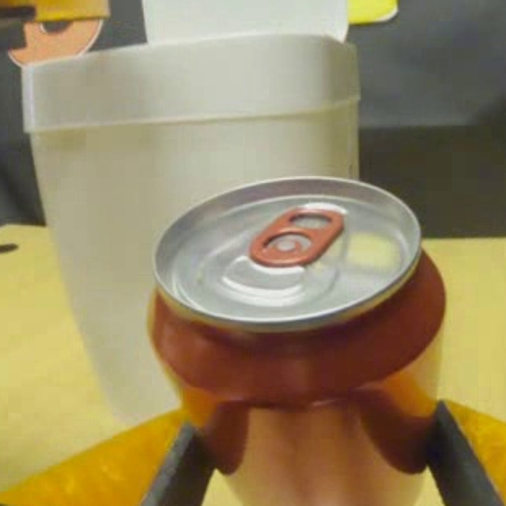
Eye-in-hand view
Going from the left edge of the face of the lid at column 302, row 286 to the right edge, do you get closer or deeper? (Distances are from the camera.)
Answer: closer
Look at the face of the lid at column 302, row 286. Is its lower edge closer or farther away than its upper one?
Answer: closer
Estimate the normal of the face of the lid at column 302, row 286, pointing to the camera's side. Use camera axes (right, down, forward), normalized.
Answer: (-0.16, -0.75, -0.64)
